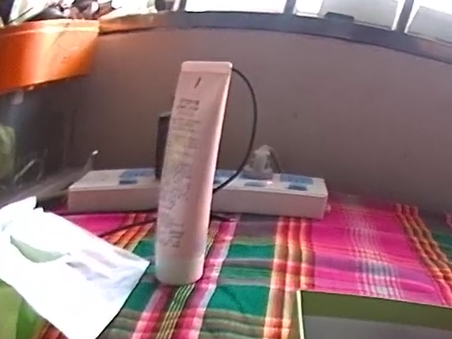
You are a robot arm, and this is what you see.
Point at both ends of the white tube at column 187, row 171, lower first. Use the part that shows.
column 176, row 284 and column 208, row 61
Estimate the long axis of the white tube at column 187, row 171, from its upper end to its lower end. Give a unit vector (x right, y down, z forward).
(-0.11, 0.98, 0.16)
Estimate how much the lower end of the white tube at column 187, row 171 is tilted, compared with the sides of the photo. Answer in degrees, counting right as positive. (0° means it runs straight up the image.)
-8
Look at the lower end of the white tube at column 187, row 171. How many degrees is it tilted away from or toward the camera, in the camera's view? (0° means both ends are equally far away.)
10 degrees away from the camera
